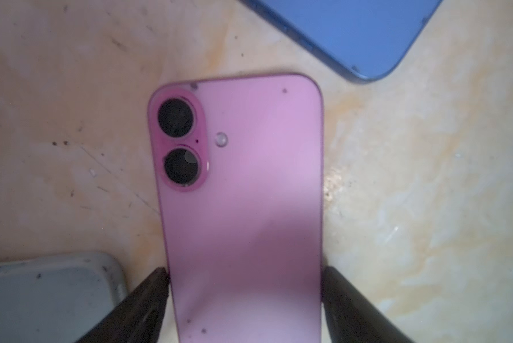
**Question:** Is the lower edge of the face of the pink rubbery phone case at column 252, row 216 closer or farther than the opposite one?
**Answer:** farther

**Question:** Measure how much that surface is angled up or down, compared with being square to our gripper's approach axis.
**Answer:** up by 17°

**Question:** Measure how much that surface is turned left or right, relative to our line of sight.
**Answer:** right by 1°

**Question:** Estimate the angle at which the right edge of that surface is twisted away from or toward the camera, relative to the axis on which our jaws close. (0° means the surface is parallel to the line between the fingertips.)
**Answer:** toward by 2°

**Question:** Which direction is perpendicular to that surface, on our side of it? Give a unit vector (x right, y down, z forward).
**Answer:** x=0.04, y=0.18, z=-0.98

